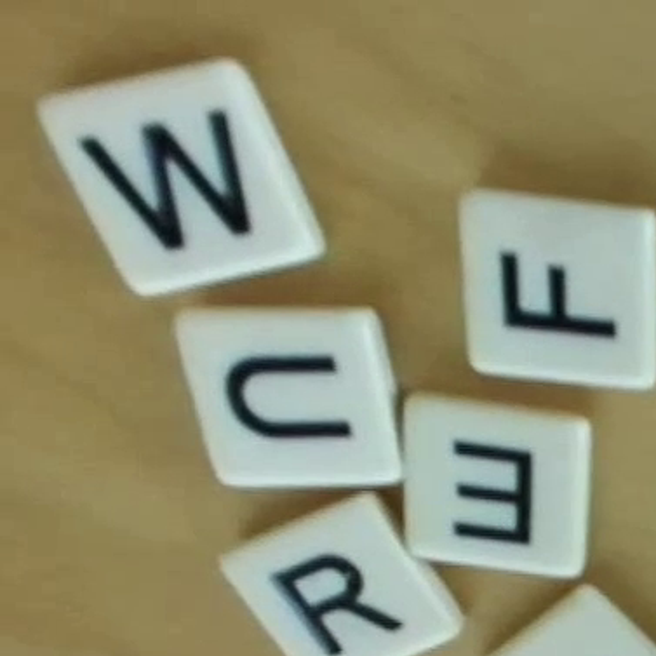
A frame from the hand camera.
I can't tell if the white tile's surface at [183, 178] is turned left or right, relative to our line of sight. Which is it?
Left.
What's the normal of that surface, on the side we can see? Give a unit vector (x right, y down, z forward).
[-0.36, 0.20, -0.91]
